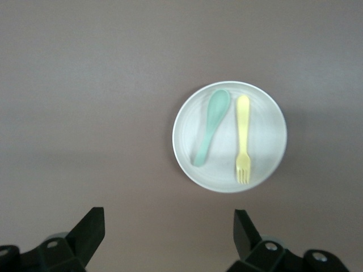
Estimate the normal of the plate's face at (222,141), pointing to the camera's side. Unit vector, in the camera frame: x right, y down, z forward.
(-0.05, 0.18, -0.98)
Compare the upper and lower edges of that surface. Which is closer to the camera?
The upper edge.
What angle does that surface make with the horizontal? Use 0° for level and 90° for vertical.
1°.
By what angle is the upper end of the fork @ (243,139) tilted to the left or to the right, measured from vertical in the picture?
1° to the left.
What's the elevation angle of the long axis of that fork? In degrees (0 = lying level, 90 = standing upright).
1°.
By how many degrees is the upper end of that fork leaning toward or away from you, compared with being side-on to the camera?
11° toward me.
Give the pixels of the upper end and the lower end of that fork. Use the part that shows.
(242,95) and (243,183)
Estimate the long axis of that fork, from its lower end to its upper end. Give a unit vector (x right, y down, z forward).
(-0.06, -0.99, -0.16)
